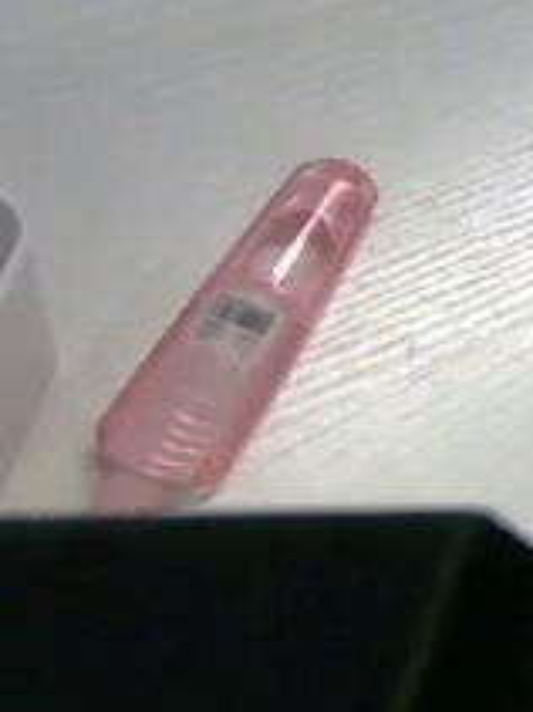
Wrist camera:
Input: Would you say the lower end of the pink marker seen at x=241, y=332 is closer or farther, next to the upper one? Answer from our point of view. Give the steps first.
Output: Ends: lower x=118, y=519; upper x=351, y=164
Axis, upper to lower (right, down, forward): x=-0.44, y=0.84, z=-0.32
Result: Closer
